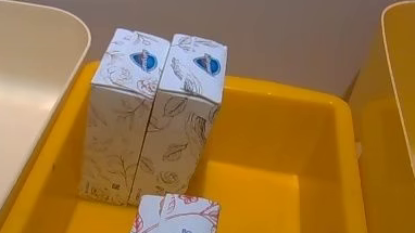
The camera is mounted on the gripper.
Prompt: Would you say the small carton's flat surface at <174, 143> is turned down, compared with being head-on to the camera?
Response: yep

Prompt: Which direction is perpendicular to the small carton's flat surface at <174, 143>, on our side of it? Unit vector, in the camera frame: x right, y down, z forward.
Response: [-0.06, 0.59, -0.80]

